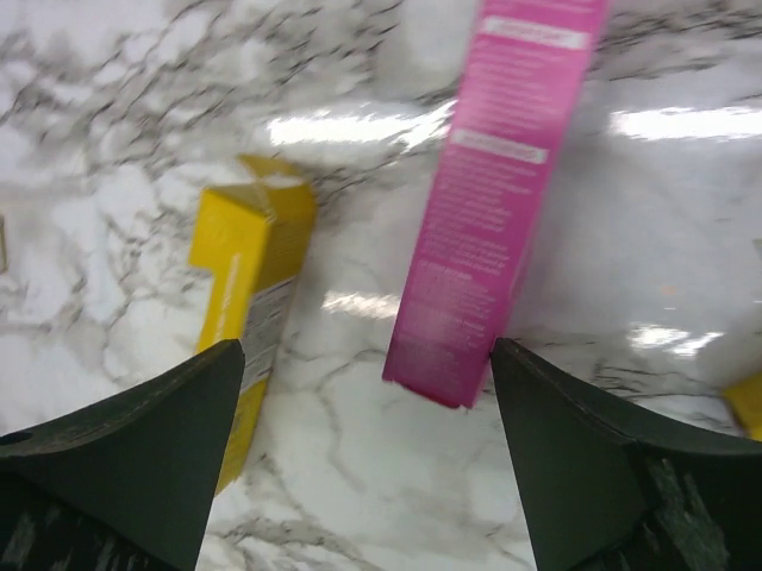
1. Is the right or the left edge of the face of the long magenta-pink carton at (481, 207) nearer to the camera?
Right.
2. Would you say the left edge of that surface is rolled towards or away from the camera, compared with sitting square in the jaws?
Away.
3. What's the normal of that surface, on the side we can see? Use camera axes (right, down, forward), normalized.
[-0.37, 0.20, -0.91]
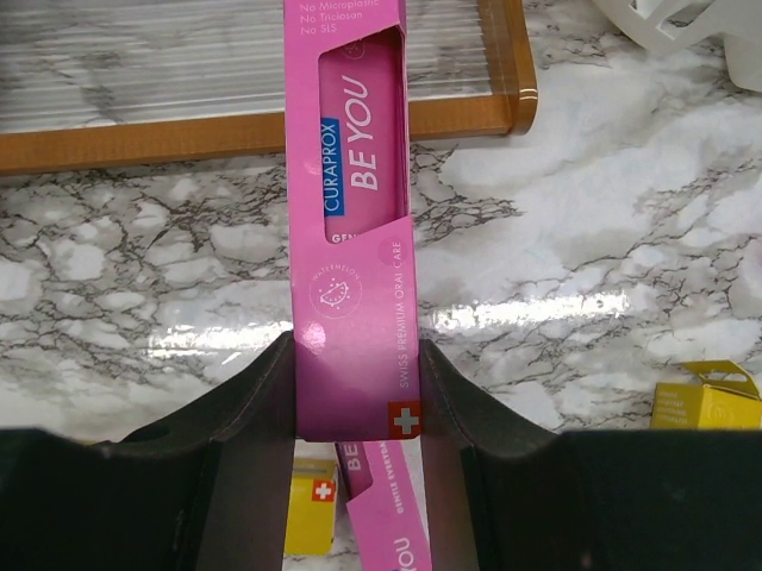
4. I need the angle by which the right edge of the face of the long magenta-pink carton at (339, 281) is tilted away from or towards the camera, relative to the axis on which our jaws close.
0 degrees.
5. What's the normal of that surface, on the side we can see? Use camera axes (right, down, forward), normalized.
[-0.01, -0.12, -0.99]
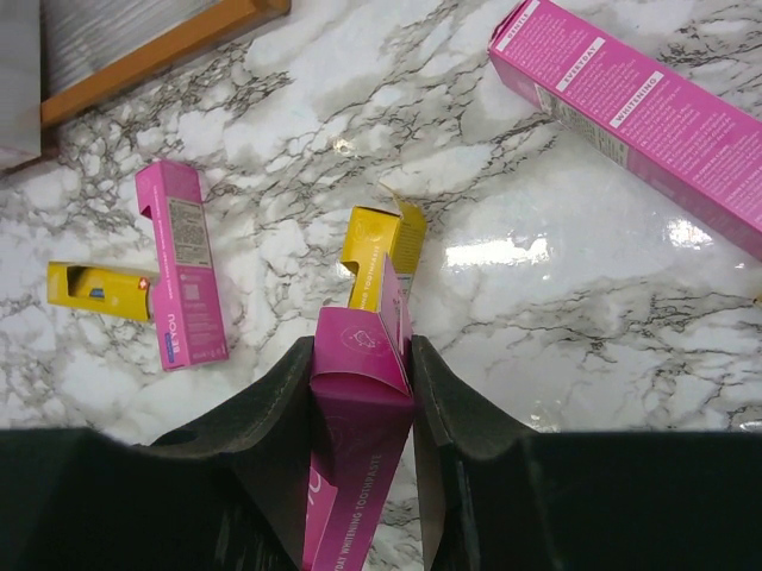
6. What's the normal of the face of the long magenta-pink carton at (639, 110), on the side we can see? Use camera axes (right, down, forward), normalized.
[-0.47, -0.04, -0.88]
